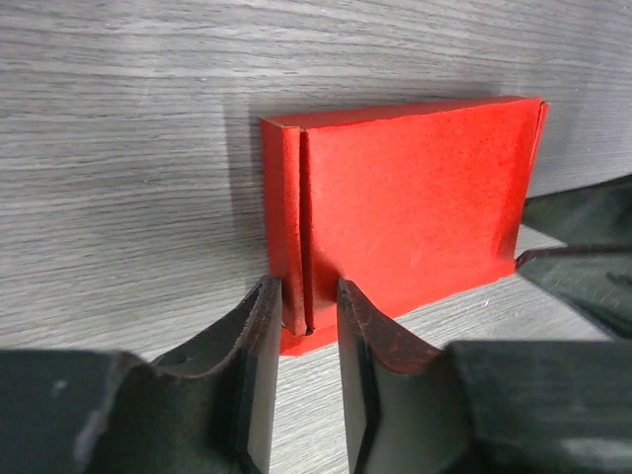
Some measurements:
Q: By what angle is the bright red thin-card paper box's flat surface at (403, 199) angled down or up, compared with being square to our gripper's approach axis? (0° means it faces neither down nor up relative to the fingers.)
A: up by 26°
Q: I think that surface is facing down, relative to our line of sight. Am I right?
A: yes
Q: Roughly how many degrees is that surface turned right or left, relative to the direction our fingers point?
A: right by 32°
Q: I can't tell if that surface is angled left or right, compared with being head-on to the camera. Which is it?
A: right
